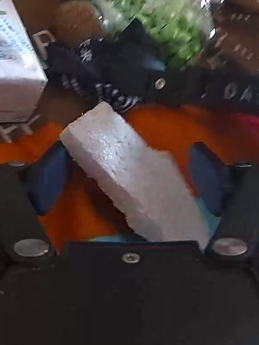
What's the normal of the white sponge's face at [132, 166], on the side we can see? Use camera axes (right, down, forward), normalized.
x=0.56, y=-0.48, z=-0.68

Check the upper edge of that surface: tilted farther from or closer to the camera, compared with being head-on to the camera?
Farther.

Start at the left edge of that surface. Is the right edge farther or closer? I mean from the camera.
Farther.

